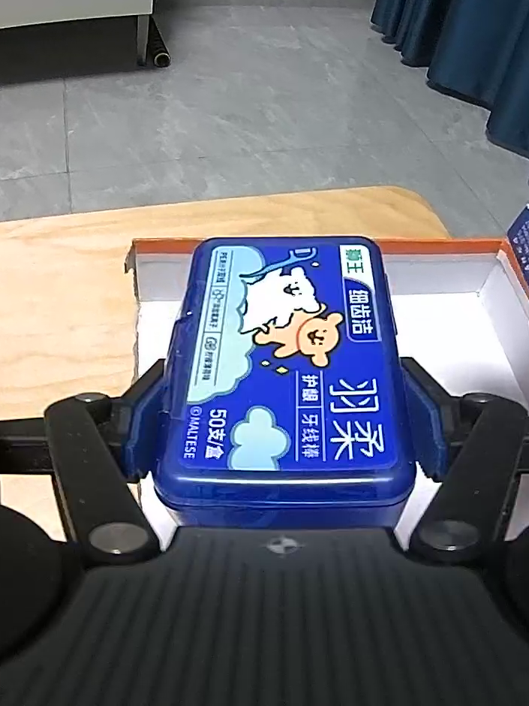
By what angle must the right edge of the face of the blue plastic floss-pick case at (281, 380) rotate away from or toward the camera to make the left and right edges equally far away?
turn it away from the camera by 2 deg

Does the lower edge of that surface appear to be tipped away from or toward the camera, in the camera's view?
toward

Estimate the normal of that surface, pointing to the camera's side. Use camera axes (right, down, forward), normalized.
(-0.05, -0.65, -0.76)

